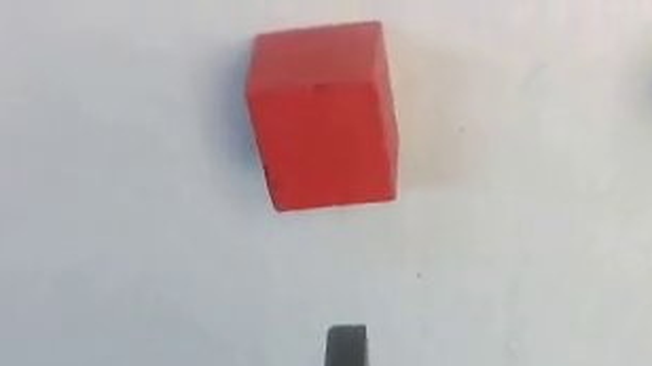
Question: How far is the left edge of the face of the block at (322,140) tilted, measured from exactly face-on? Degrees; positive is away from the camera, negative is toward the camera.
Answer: 6

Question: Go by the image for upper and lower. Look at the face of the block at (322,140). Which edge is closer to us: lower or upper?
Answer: the upper edge

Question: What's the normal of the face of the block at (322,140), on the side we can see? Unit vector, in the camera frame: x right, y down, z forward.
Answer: (-0.08, 0.47, -0.88)

